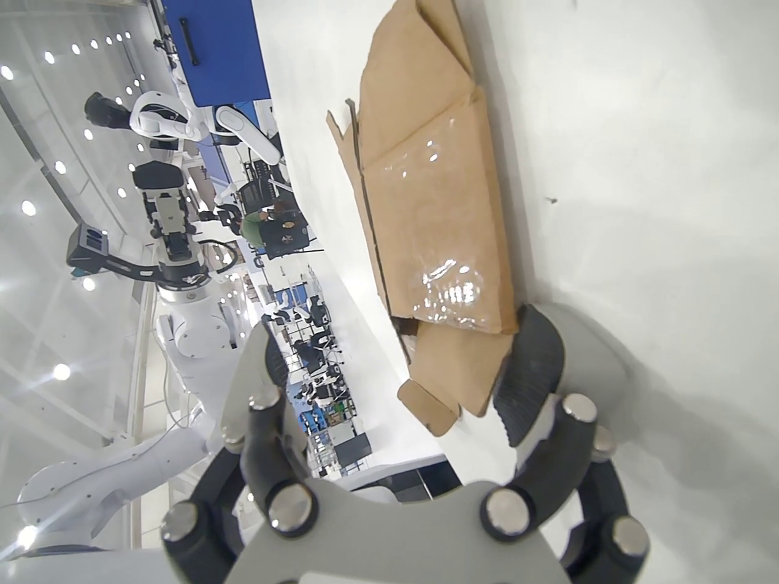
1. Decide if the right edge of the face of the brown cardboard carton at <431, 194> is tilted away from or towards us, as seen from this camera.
towards
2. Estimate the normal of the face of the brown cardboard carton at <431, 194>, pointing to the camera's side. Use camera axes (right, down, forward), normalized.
x=-0.82, y=0.25, z=-0.52
